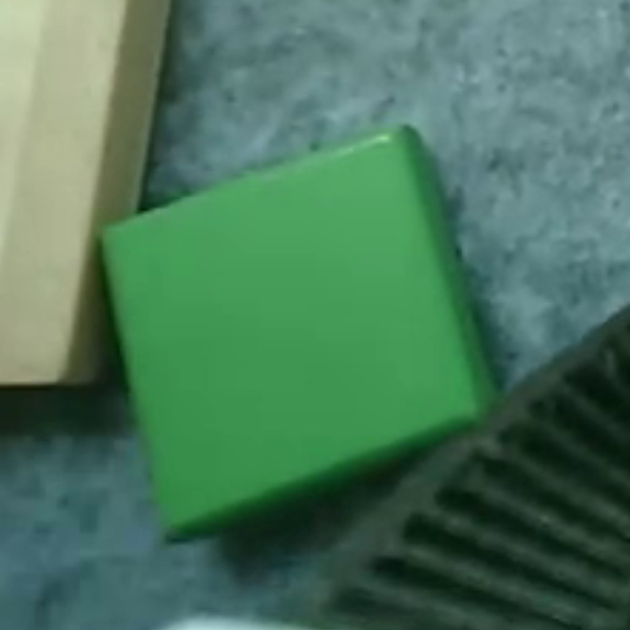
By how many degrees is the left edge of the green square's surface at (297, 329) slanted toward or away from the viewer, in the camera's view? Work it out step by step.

Normal (right, down, forward): (-0.41, -0.10, -0.91)
Result: 25° away from the viewer.

